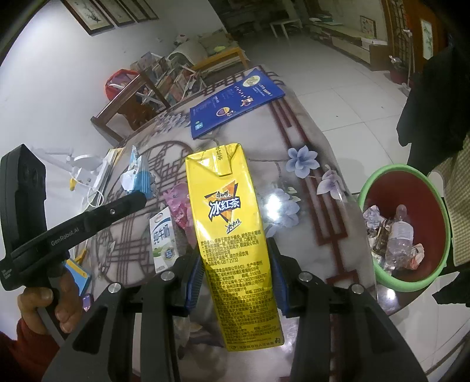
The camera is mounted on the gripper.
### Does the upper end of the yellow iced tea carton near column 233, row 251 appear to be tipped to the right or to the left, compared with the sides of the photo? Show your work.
Ends: upper column 212, row 147; lower column 257, row 352
Result: Left

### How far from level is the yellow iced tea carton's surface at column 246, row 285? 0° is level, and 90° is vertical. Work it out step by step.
Normal (right, down, forward): [-0.07, -0.18, -0.98]
Up: [-0.40, -0.48, -0.78]
Result: 29°

